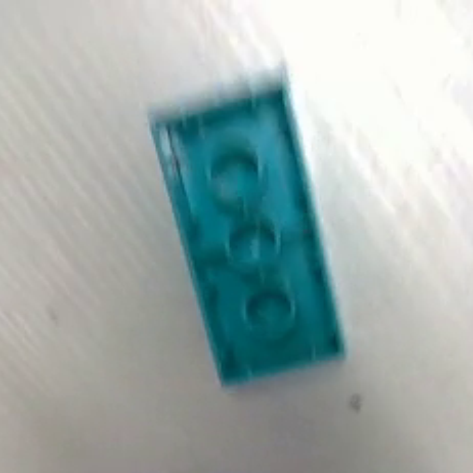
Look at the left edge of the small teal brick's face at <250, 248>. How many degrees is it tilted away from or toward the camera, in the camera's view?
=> 5 deg away
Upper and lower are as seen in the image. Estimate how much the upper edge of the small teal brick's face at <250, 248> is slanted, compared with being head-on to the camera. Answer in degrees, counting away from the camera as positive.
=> -3
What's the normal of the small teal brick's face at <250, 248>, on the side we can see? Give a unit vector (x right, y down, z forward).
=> x=-0.10, y=0.04, z=-0.99
